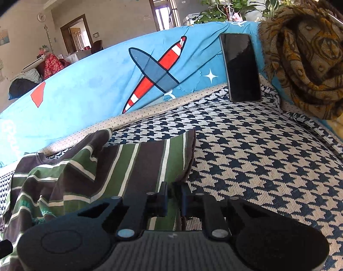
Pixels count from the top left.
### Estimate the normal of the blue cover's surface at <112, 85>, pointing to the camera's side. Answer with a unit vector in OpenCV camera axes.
[0.09, 0.26, -0.96]

